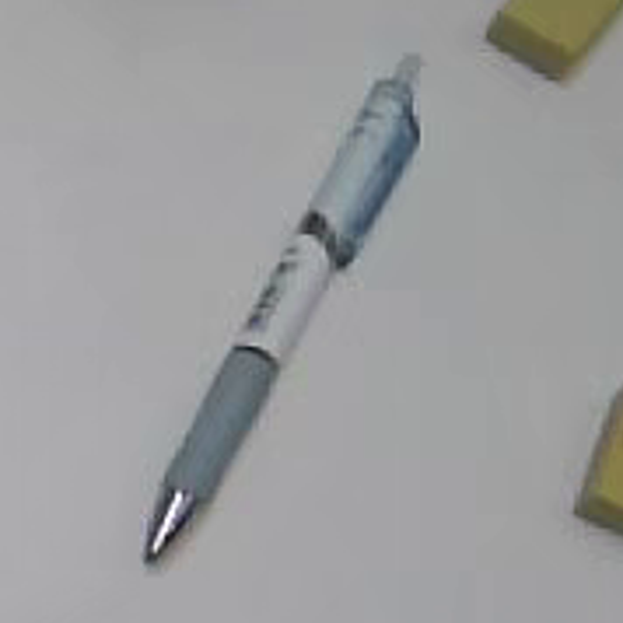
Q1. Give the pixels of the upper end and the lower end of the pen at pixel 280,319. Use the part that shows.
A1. 425,60 and 146,560

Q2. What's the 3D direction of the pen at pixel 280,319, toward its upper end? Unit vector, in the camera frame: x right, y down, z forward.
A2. x=0.39, y=-0.76, z=0.52

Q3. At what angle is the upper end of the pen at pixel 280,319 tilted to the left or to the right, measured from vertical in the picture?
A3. To the right by 29 degrees

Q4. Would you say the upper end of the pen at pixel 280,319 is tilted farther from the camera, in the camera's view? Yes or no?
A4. Yes

